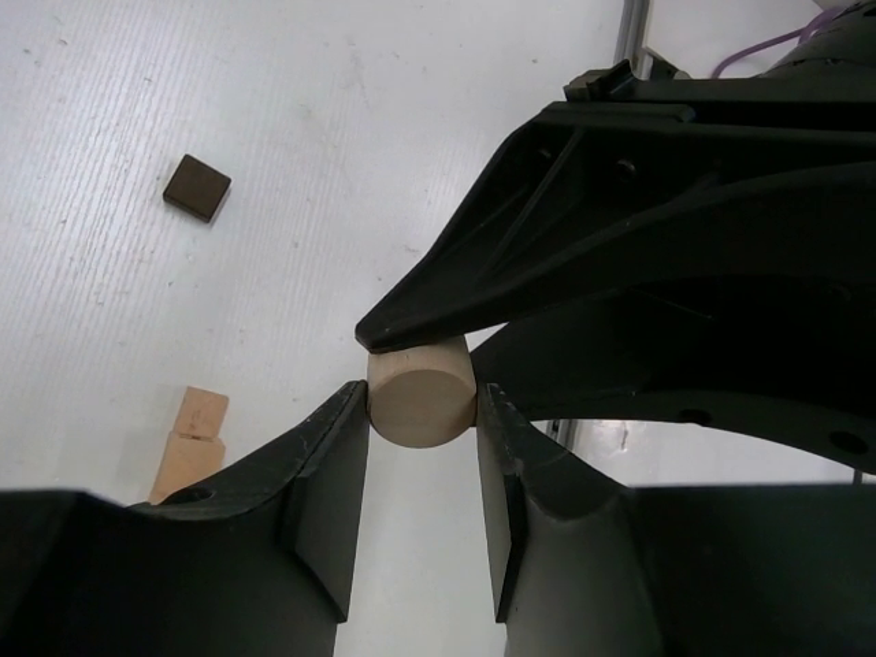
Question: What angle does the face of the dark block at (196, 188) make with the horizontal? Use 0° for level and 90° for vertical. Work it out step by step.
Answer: Normal (right, down, forward): [0.45, -0.05, -0.89]
Up: [0.46, -0.02, -0.89]
Result: 2°.

